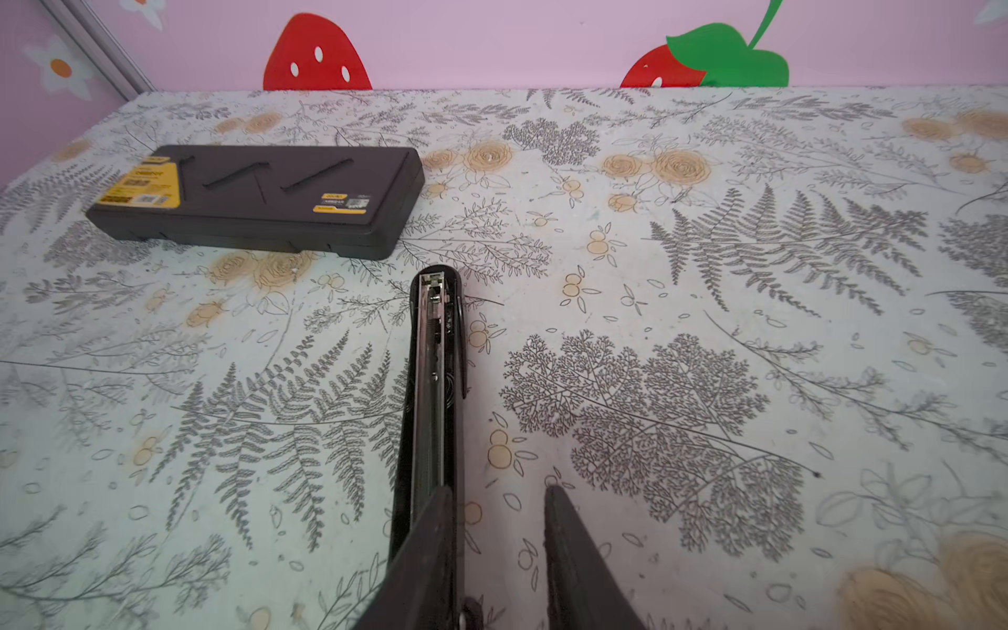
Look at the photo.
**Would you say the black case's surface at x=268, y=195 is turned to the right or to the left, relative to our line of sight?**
Left

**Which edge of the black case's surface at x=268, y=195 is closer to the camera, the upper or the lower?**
Lower

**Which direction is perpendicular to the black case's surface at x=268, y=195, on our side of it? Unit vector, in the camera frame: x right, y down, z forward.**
(-0.10, -0.56, -0.82)

